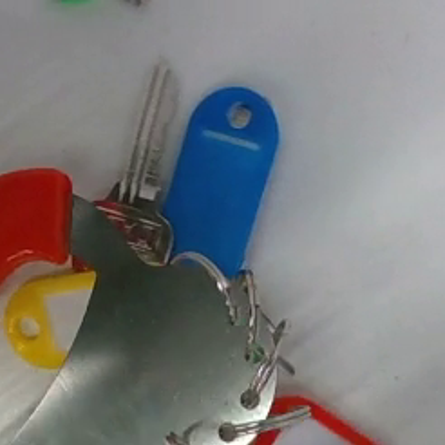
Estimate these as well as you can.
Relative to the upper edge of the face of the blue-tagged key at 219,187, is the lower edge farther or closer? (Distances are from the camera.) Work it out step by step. Normal (right, down, forward): (-0.09, -0.09, -0.99)
Result: Closer.
